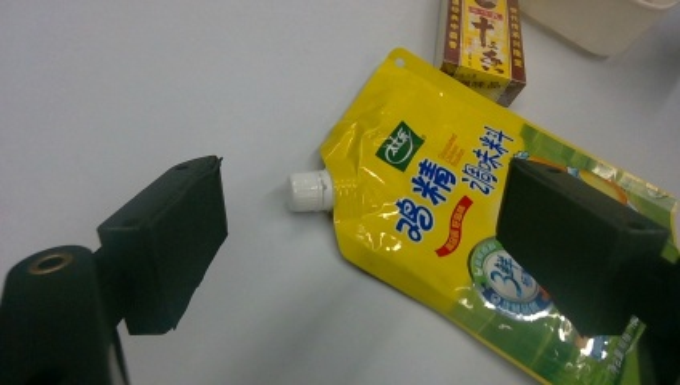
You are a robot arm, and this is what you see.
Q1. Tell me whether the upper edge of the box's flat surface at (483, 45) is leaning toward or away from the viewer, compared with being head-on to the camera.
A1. away

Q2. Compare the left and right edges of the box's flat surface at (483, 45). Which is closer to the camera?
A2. left

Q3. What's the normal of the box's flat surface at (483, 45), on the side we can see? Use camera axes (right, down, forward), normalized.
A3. (0.14, -0.49, -0.86)

